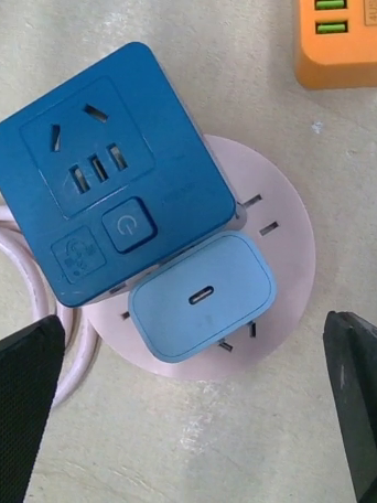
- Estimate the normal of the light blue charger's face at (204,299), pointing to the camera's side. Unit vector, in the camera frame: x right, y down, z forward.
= x=-0.11, y=-0.04, z=-0.99
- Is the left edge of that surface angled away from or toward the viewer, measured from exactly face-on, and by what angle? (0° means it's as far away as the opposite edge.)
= away from the viewer by 4 degrees
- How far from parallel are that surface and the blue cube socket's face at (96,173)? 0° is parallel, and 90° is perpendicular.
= 4 degrees
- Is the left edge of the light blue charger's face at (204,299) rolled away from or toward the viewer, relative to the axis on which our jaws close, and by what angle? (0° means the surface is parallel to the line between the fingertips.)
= away from the viewer by 2 degrees
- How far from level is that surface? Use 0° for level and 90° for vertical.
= 6 degrees
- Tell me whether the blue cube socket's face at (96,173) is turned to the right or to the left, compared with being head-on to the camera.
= to the left
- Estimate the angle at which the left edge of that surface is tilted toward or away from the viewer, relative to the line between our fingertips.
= away from the viewer by 5 degrees
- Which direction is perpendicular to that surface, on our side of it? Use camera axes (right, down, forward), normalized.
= x=-0.15, y=0.02, z=-0.99
